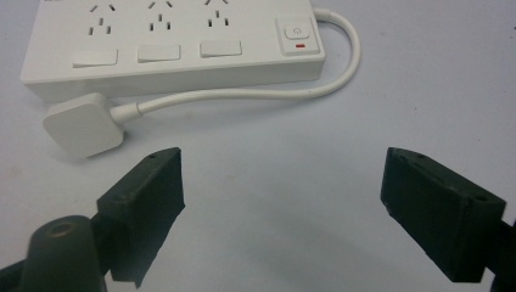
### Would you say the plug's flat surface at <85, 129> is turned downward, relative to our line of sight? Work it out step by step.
Normal (right, down, forward): [0.32, 0.59, -0.74]
Result: Yes

